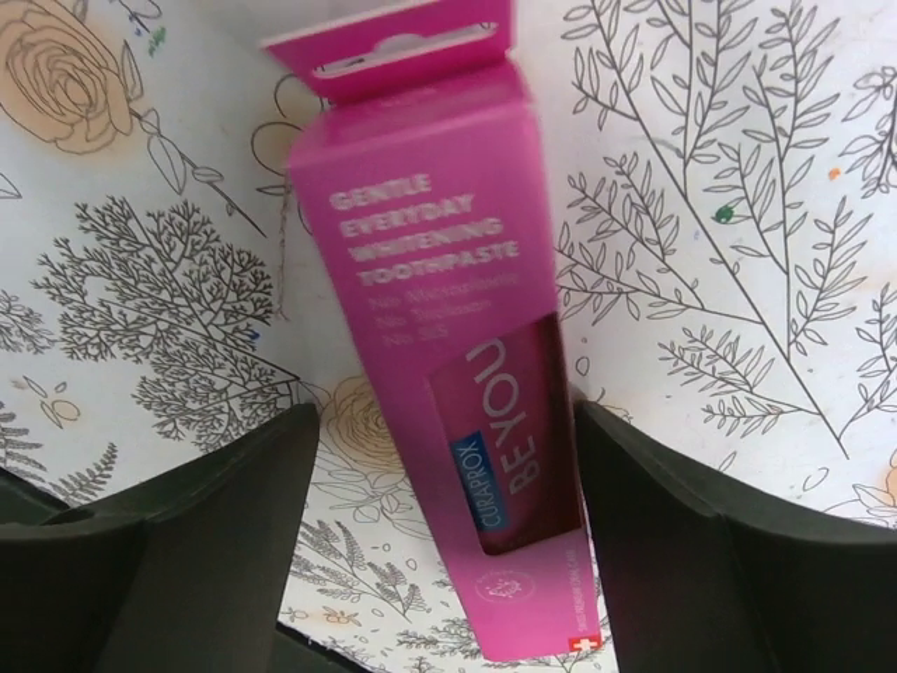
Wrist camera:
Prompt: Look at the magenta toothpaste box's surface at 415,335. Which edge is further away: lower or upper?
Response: lower

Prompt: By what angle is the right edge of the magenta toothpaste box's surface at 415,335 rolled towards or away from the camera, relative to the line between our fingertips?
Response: away by 2 degrees

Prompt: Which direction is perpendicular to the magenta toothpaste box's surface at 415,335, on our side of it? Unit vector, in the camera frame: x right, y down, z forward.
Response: x=0.02, y=0.58, z=-0.81

